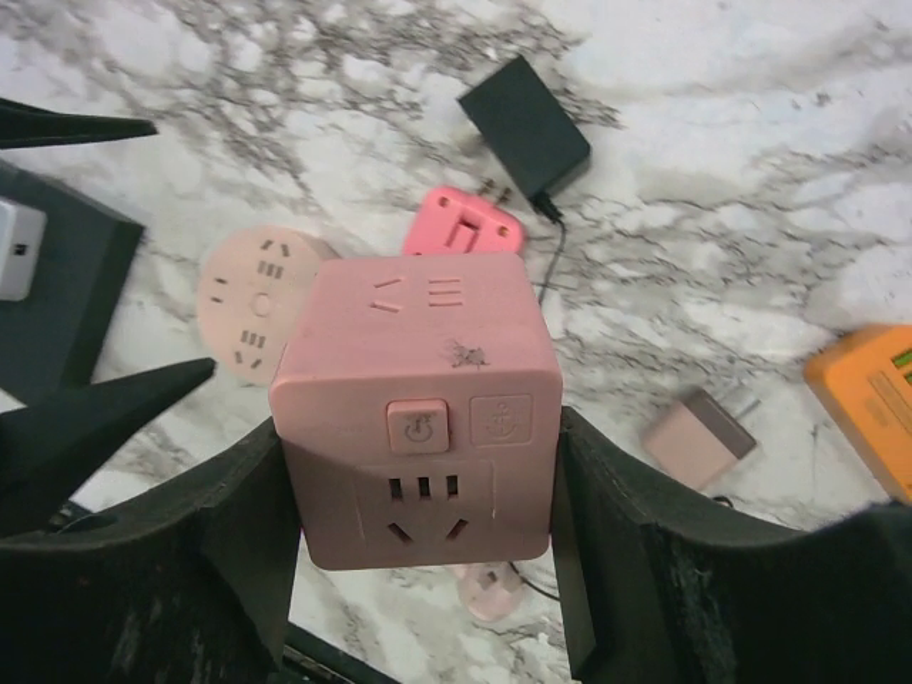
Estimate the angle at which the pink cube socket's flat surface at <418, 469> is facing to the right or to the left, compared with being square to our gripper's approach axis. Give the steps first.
Normal (right, down, forward): (0.05, 0.47, -0.88)
Fingers: (0.00, -0.76, 0.65)
Result: Right by 4 degrees.
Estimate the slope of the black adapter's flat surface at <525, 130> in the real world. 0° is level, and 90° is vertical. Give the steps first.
Normal (right, down, forward): (-0.22, 0.00, -0.97)
Up: (-0.26, 0.02, -0.96)
Result: 3 degrees.
